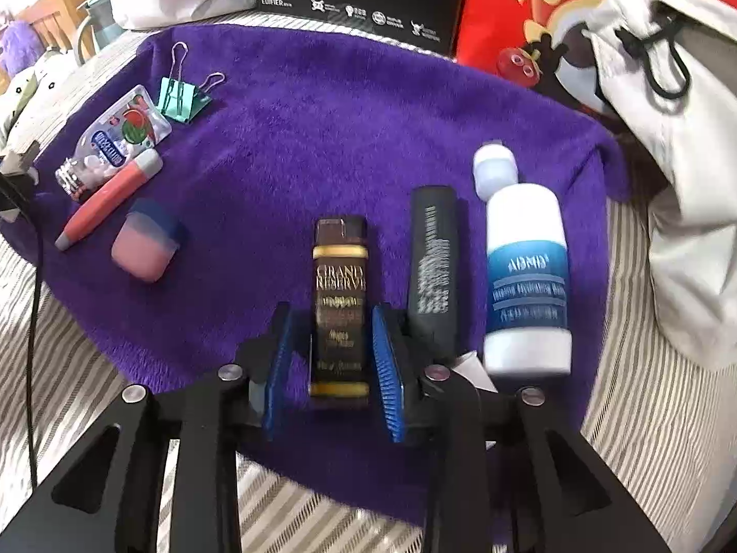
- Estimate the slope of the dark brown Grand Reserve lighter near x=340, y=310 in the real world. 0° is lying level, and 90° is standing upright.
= 1 degree
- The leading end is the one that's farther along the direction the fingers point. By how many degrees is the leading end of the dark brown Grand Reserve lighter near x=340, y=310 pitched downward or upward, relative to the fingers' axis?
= Upward by 48 degrees
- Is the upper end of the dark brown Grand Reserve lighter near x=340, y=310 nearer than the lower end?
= No
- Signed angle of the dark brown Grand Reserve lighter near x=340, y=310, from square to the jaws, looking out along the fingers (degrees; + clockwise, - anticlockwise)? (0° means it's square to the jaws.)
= 1
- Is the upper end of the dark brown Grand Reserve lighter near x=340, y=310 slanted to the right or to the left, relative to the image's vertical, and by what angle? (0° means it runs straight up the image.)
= To the right by 1 degree
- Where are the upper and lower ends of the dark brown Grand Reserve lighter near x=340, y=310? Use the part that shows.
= x=341, y=215 and x=338, y=405
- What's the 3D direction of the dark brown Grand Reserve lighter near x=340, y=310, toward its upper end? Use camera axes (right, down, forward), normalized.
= [-0.02, -0.94, 0.33]
